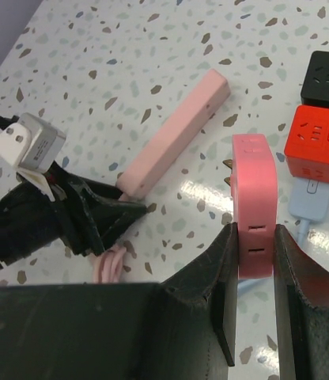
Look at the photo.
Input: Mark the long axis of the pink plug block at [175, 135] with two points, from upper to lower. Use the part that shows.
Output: [224, 77] and [126, 194]
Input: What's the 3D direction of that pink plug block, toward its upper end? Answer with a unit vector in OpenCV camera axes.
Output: (0.62, -0.78, -0.13)
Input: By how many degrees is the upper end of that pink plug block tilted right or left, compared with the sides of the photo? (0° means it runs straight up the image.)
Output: 40 deg right
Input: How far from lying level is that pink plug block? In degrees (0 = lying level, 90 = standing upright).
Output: 2 deg
